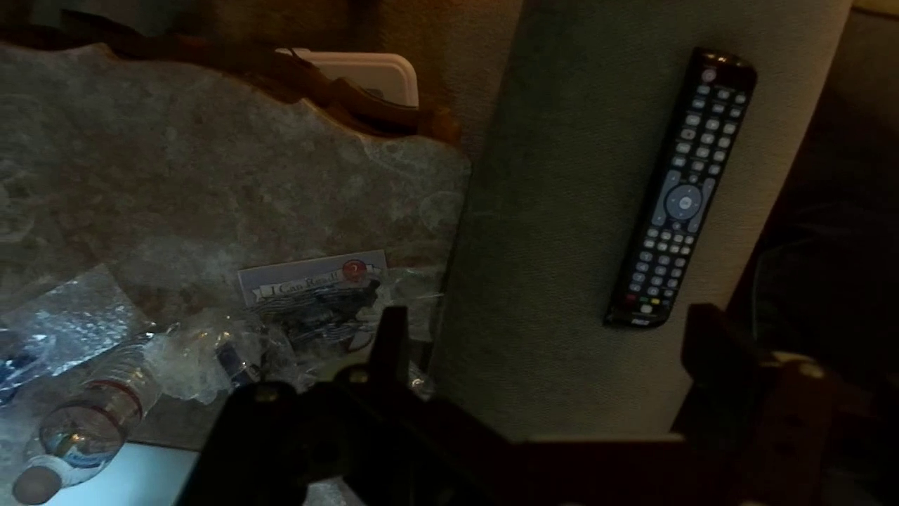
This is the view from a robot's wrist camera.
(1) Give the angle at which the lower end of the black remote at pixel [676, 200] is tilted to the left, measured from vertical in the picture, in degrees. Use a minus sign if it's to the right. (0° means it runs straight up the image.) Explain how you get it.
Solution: Ends: lower [631, 332]; upper [727, 52]
Result: 19
